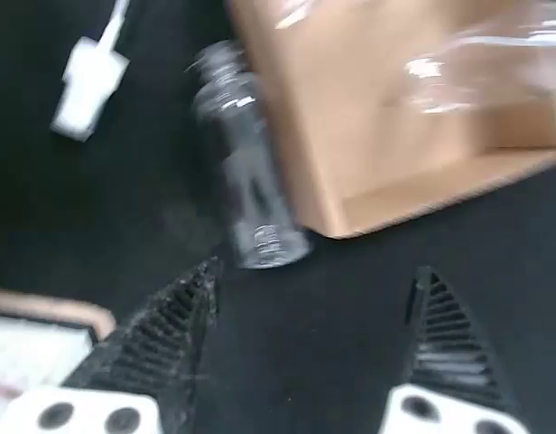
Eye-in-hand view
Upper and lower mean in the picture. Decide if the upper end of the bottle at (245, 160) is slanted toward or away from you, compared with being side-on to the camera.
away
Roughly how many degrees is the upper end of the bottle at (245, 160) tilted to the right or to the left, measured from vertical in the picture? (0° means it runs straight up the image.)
left by 15 degrees
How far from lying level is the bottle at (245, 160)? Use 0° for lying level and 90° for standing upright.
19 degrees
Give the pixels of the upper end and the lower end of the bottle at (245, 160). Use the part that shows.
(213, 44) and (273, 268)
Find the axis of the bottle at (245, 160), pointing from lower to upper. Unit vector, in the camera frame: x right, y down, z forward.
x=-0.26, y=-0.96, z=0.08
